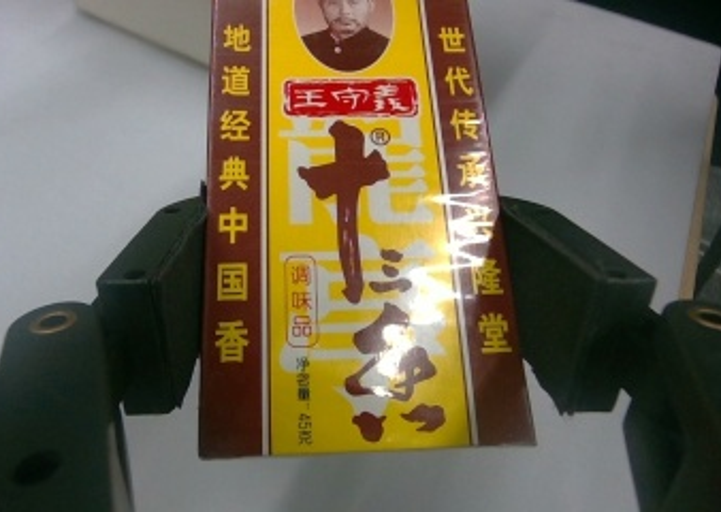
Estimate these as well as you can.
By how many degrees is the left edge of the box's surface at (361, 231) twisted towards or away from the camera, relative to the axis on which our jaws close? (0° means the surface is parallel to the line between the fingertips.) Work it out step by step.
Normal (right, down, forward): [0.13, -0.28, -0.95]
Line between the fingertips: [1.00, 0.00, 0.08]
Result: Towards by 3 deg
